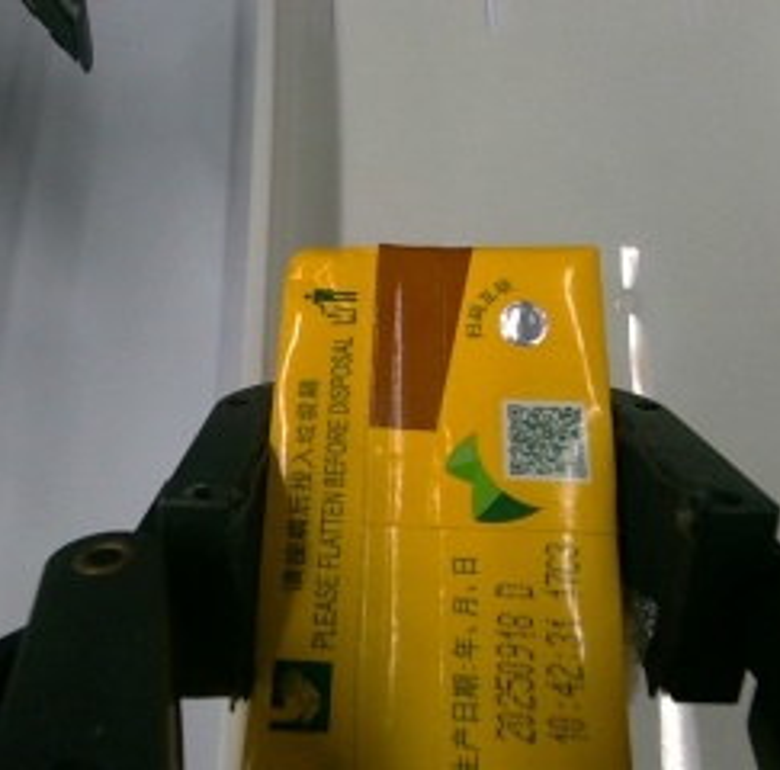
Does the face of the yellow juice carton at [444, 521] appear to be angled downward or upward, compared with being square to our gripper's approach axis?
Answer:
up
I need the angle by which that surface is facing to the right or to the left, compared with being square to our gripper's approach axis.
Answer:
3° left
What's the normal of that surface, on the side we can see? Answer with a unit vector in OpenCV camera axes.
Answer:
x=0.00, y=-0.27, z=-0.96
